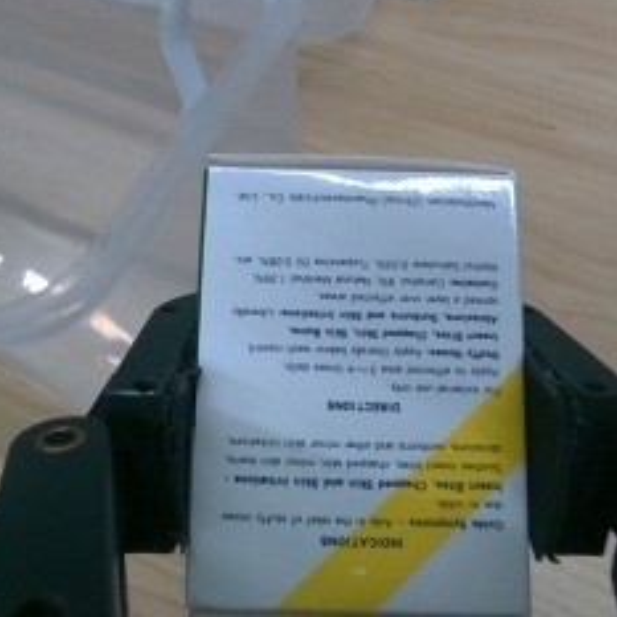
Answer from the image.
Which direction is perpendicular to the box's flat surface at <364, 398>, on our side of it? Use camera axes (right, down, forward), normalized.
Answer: [0.01, -0.20, -0.98]
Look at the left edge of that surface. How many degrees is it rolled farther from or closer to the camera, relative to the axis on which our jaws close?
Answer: 2 deg farther
